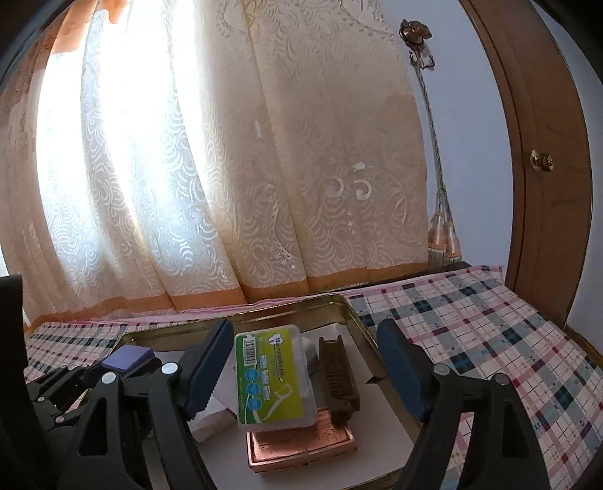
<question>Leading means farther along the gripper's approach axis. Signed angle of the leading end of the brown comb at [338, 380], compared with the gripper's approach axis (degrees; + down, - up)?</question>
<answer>1</answer>
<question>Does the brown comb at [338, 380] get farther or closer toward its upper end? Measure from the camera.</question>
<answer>farther</answer>
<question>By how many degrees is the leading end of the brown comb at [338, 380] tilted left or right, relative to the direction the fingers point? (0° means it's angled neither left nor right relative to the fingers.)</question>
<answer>left by 3 deg</answer>
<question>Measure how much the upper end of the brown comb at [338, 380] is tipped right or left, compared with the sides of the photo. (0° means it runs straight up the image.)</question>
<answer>left by 14 deg</answer>
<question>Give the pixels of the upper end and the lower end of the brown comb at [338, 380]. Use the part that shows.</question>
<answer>[327, 335] and [349, 423]</answer>
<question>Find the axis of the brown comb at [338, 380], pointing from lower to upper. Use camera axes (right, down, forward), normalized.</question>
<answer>[-0.04, -0.18, 0.98]</answer>
